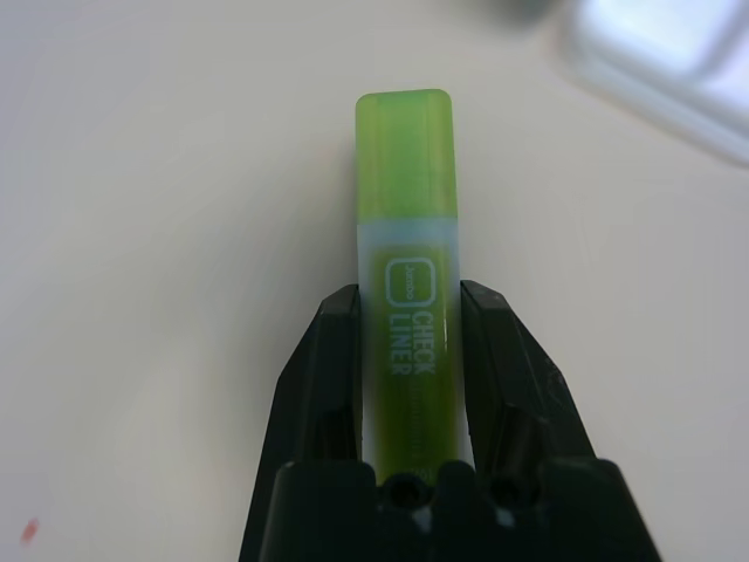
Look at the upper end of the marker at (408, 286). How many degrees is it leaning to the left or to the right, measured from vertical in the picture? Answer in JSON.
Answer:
{"direction": "none", "degrees": 0}
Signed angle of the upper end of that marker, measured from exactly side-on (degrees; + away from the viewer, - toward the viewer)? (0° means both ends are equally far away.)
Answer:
6
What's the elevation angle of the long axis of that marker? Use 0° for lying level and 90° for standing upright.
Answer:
5°
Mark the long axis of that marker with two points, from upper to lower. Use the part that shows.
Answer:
(406, 91) and (409, 483)
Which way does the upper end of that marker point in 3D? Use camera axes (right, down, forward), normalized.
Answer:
x=0.00, y=-0.99, z=0.10
